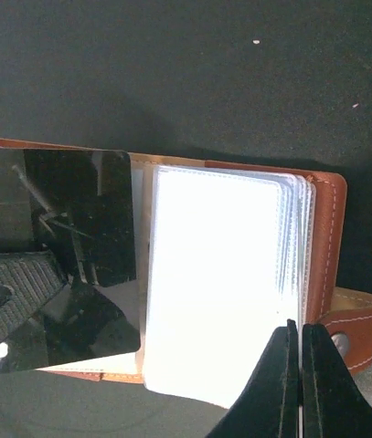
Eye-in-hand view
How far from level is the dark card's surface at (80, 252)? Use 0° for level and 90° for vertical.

43 deg

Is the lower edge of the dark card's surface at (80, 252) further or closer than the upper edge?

Further

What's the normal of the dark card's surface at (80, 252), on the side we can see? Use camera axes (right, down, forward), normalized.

[0.11, 0.11, -0.99]

